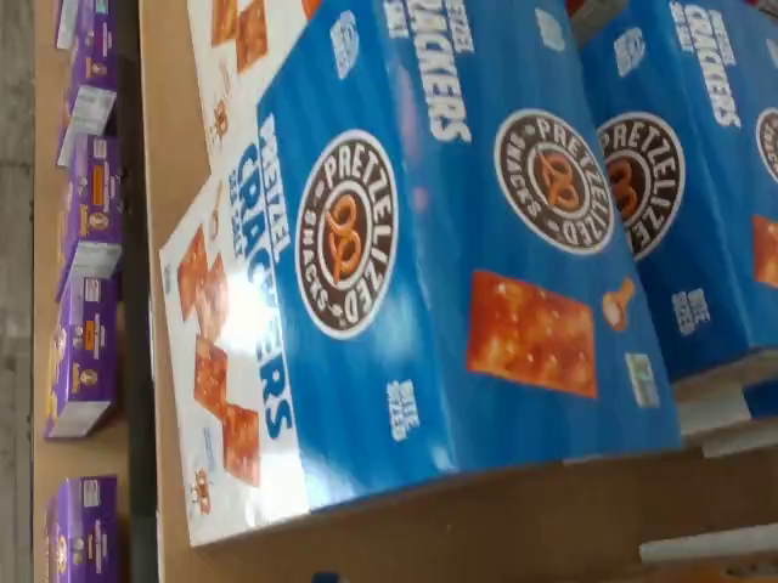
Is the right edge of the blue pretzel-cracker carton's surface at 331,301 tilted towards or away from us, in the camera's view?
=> towards
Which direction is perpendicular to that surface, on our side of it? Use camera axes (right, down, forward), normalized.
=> (-0.85, -0.05, -0.53)
